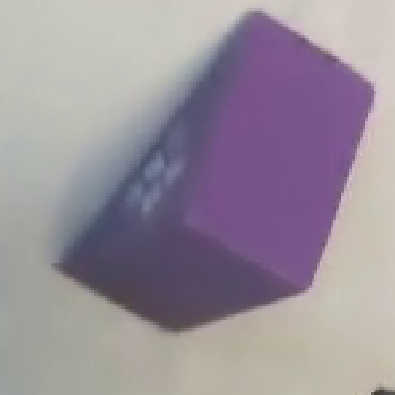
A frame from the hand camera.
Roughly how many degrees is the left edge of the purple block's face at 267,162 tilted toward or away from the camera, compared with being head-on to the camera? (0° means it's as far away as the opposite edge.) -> 34 deg toward the camera
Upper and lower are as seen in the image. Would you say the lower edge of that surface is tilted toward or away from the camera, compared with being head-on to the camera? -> toward the camera
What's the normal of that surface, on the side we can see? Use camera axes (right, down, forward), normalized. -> x=0.52, y=-0.21, z=-0.83
